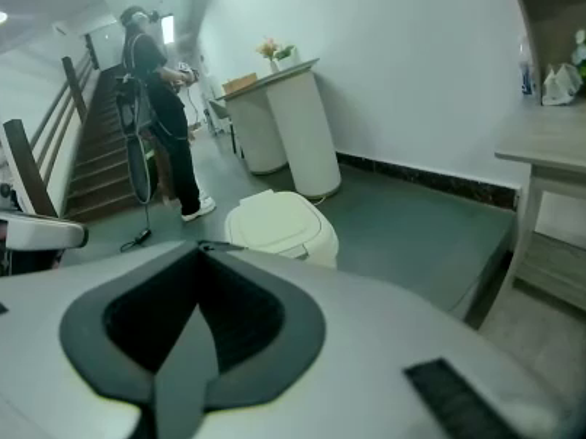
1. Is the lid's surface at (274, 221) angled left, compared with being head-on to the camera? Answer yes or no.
yes
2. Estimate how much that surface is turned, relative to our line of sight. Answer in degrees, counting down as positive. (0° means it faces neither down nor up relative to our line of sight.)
-56
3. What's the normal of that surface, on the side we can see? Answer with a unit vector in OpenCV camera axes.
x=-0.22, y=-0.81, z=-0.55
